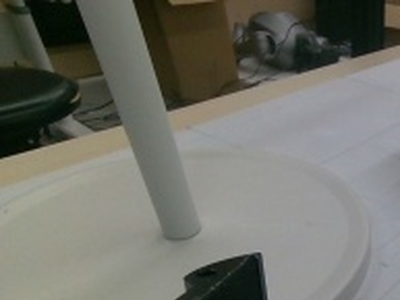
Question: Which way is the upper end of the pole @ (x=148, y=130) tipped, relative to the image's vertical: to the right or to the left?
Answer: left

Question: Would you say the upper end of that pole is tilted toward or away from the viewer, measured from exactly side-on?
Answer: toward

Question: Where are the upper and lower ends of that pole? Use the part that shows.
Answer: (x=103, y=0) and (x=185, y=239)

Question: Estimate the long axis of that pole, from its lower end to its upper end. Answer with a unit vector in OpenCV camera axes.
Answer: x=-0.20, y=-0.92, z=-0.34

